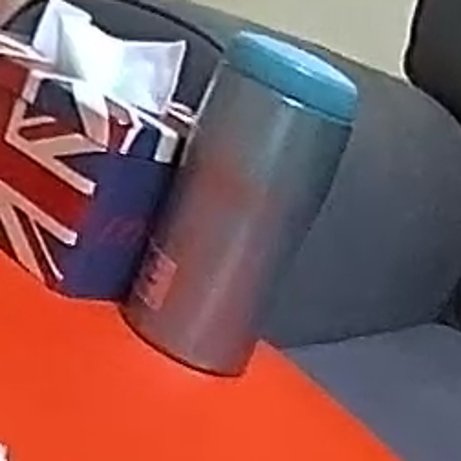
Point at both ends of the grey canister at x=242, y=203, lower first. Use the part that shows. x=175, y=358 and x=304, y=49
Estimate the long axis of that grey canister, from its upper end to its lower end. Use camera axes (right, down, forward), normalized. (-0.41, 0.89, 0.21)
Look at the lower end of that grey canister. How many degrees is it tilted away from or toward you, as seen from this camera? 11 deg away
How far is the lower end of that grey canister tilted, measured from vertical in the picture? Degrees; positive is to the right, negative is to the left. -23
